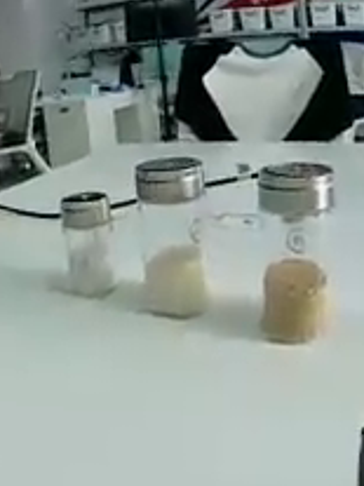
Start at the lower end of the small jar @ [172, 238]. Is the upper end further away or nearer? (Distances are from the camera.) nearer
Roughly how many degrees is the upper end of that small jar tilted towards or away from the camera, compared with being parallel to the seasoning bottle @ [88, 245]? towards by 1 degree
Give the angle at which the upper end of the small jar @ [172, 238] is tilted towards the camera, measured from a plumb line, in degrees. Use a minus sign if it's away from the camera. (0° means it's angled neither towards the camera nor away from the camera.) -1
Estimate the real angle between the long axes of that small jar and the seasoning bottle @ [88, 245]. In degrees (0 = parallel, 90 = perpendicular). 1 degree
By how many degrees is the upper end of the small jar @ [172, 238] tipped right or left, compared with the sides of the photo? left by 2 degrees
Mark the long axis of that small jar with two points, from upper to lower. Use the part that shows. [169, 159] and [175, 316]
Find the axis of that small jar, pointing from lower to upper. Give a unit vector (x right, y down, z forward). (-0.03, -0.94, -0.34)
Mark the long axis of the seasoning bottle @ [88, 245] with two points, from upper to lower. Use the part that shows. [83, 192] and [93, 297]
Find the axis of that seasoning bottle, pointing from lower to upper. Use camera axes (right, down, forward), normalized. (-0.03, -0.94, -0.33)
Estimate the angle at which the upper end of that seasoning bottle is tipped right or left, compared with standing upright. right by 2 degrees
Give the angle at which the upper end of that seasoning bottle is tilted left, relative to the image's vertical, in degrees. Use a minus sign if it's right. 5
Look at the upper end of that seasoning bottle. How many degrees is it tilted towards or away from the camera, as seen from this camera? towards by 19 degrees
